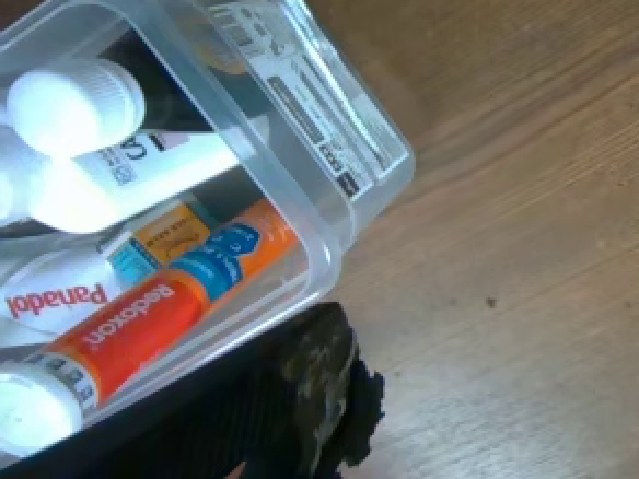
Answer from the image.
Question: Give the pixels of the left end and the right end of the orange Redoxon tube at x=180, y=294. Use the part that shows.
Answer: x=52, y=387 and x=283, y=219

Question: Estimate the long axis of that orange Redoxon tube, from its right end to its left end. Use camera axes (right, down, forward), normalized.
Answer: (-0.51, 0.46, -0.73)

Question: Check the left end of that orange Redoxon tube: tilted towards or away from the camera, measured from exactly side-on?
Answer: towards

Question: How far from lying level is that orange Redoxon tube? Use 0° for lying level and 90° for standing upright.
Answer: 88 deg

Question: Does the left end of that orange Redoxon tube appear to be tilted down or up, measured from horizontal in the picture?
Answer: down

